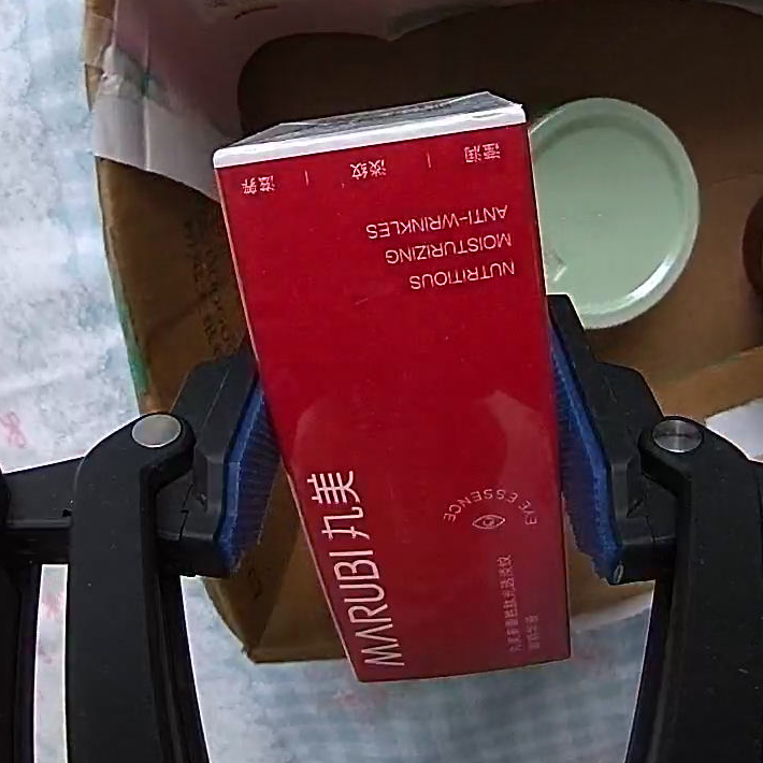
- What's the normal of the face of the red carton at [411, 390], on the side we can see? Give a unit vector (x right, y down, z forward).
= [-0.04, 0.46, -0.89]
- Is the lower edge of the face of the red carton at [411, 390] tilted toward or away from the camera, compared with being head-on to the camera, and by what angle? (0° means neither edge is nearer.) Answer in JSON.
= {"direction": "away", "degrees": 28}
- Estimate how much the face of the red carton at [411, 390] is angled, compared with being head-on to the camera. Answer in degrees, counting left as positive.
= 0
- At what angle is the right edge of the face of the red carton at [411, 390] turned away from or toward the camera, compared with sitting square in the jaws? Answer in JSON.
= {"direction": "none", "degrees": 0}
